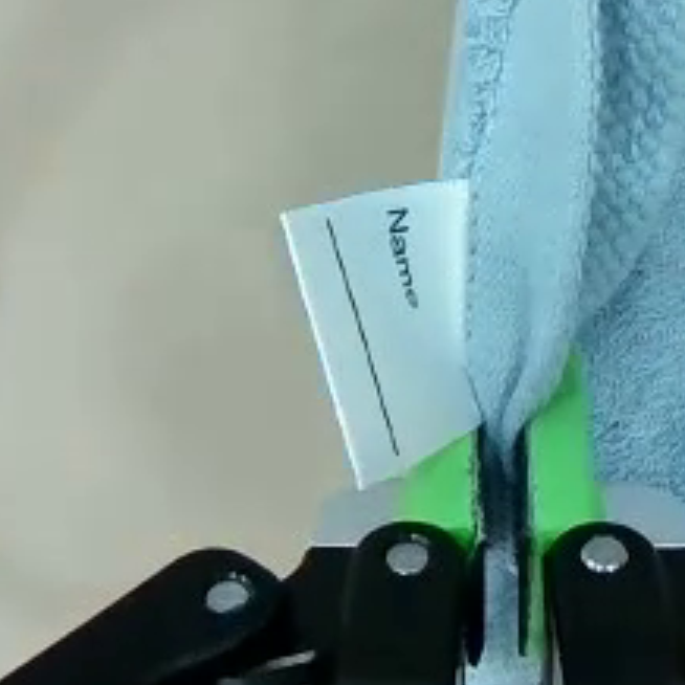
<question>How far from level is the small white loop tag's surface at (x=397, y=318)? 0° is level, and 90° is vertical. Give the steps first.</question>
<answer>Normal (right, down, forward): [0.27, 0.12, -0.96]
Up: [-0.38, 0.41, -0.83]
Result: 42°</answer>
